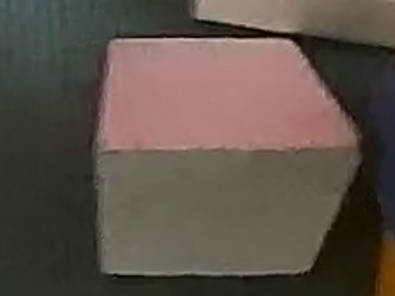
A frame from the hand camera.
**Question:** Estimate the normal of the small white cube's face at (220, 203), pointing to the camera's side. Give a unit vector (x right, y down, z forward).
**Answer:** (0.01, 0.82, -0.57)

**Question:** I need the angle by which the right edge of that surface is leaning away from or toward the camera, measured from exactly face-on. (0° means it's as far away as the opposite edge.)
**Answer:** 3 degrees away

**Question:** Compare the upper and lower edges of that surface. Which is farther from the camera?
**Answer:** lower

